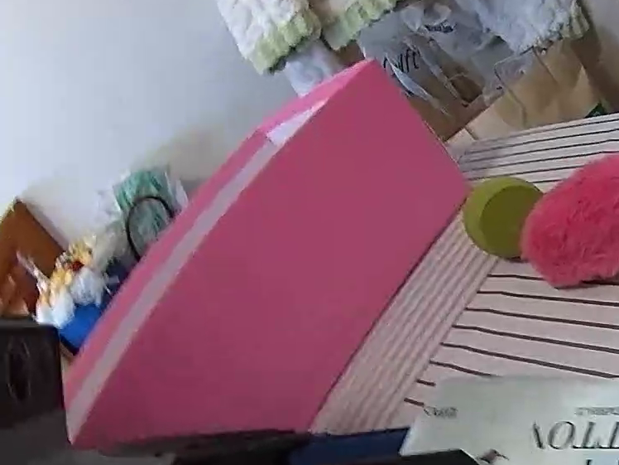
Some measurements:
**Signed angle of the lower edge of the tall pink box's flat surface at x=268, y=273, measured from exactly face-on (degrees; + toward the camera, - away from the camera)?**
1

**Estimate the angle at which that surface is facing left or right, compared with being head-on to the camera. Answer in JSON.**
{"direction": "right", "degrees": 20}

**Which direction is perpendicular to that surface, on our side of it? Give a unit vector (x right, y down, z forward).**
x=0.41, y=-0.07, z=-0.91

